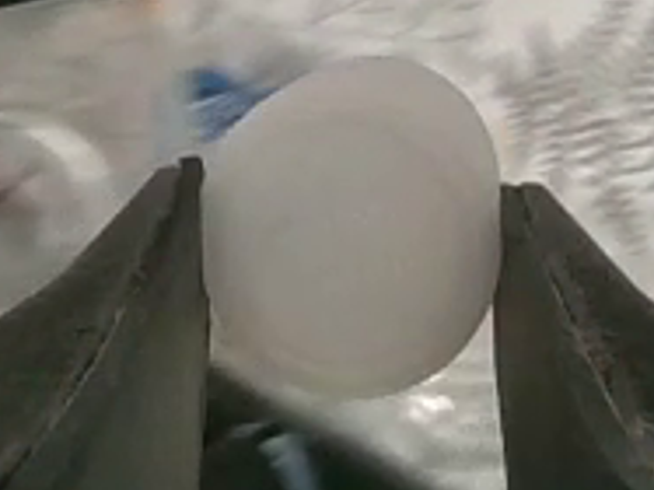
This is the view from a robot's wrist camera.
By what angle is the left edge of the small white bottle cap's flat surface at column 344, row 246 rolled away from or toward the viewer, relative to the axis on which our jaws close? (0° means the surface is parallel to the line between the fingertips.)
Away from the viewer by 1 deg.
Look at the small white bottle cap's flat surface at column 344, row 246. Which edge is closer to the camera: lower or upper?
The upper edge.
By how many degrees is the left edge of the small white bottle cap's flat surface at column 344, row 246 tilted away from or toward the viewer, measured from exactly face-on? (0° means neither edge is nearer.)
Away from the viewer by 2 deg.
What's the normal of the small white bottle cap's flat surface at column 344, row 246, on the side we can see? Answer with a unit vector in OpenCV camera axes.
x=-0.05, y=0.30, z=-0.95
